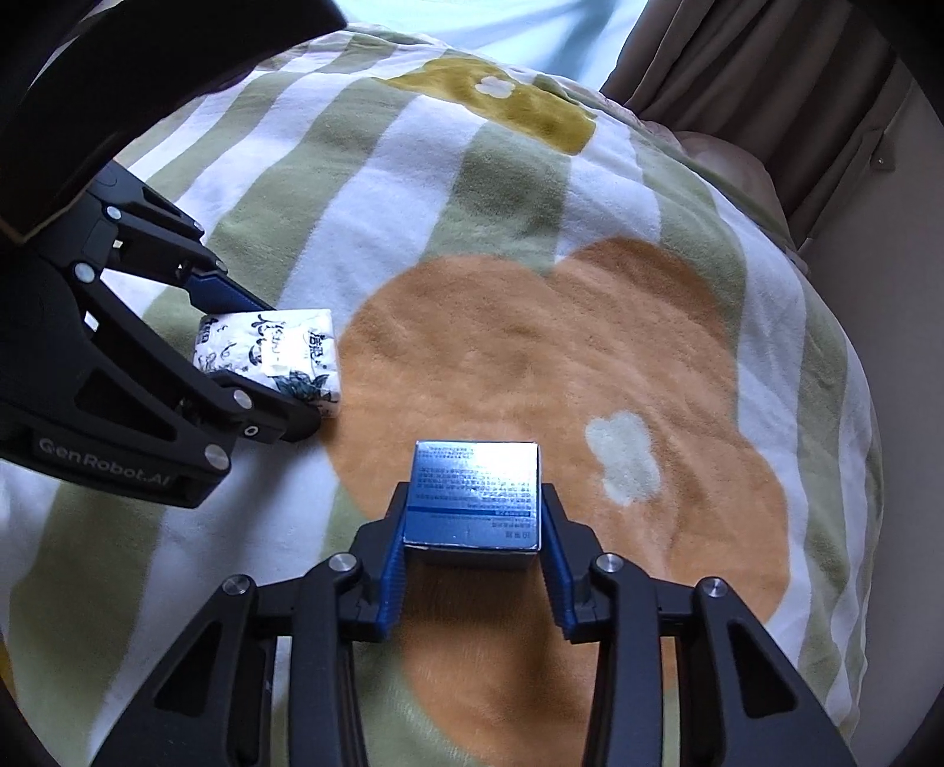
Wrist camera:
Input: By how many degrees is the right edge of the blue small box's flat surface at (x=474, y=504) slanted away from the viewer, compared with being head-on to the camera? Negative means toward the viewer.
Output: -7
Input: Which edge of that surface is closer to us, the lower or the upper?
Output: lower
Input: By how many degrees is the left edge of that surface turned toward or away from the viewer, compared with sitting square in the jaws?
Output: 7 deg away
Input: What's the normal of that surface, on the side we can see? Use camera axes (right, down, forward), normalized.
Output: x=-0.11, y=-0.63, z=-0.77
